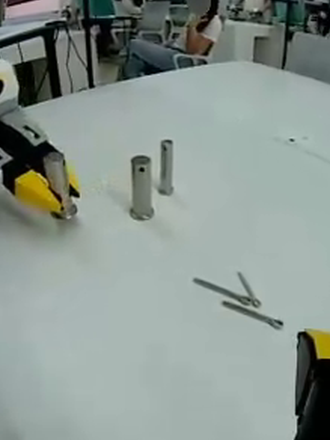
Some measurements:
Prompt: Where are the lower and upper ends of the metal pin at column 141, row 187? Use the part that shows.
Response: column 142, row 219 and column 140, row 155

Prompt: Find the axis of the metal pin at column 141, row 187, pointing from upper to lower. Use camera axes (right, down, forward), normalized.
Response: [-0.03, 0.77, 0.63]

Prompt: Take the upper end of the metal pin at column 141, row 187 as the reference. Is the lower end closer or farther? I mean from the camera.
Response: farther

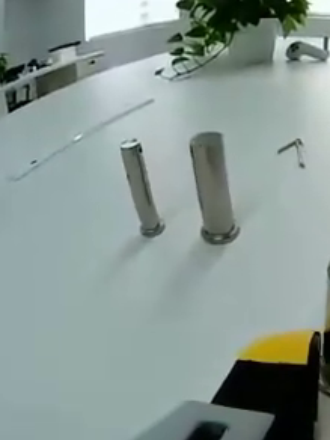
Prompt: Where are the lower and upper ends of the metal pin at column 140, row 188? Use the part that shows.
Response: column 154, row 236 and column 128, row 140

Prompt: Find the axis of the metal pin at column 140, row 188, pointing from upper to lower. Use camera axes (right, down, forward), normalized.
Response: [0.24, 0.80, 0.55]

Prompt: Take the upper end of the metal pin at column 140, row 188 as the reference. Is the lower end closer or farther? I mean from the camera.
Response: farther

